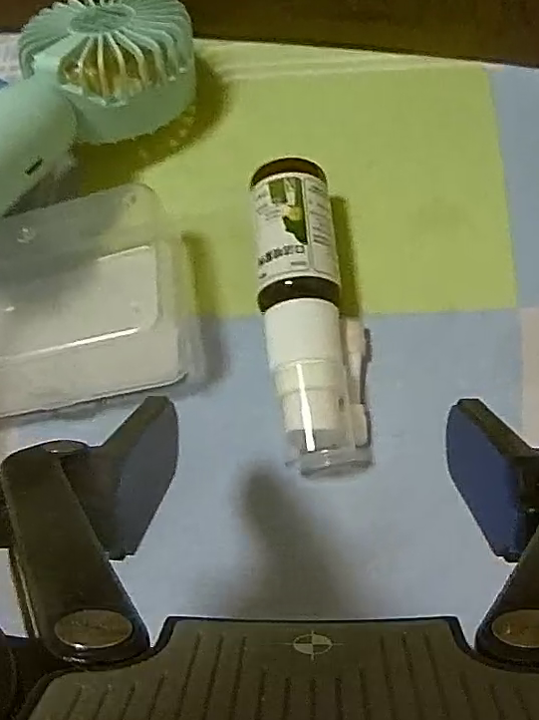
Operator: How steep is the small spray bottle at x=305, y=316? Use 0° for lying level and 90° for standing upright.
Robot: 9°
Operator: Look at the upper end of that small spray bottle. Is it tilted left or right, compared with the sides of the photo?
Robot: Left
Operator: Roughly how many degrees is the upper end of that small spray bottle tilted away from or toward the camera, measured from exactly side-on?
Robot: Away by 19°
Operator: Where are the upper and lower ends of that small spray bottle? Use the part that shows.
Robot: x=279, y=158 and x=332, y=473
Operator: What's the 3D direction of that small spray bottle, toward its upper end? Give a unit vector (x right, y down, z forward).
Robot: x=-0.14, y=-0.96, z=0.26
